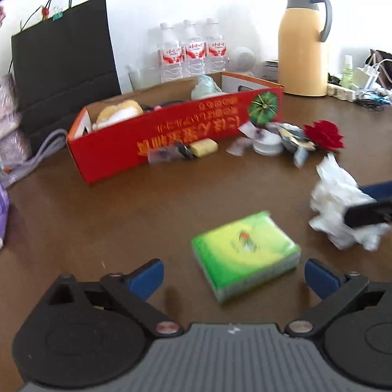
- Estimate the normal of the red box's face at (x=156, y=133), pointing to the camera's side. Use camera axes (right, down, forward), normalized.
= x=0.35, y=0.57, z=-0.74
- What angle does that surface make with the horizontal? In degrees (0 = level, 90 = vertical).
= 87°.
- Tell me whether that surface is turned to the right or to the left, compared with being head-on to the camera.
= Right.
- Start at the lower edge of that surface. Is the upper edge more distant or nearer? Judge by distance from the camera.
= Nearer.
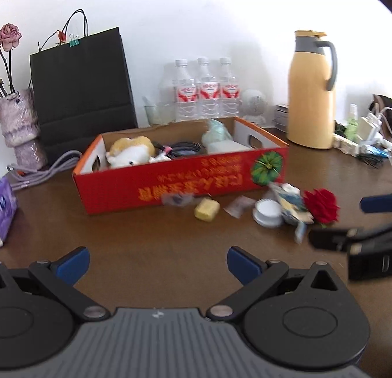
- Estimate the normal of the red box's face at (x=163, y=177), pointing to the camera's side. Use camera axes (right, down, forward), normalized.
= x=0.23, y=0.52, z=-0.83
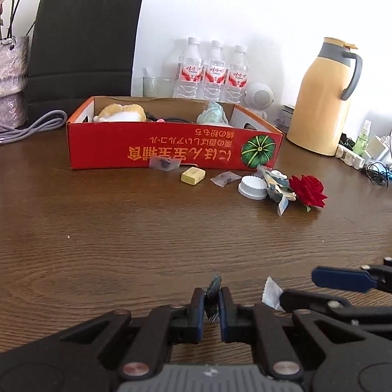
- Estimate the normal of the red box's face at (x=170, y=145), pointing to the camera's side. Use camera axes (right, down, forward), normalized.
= x=0.22, y=0.55, z=-0.80
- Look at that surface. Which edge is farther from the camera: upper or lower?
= Lower.
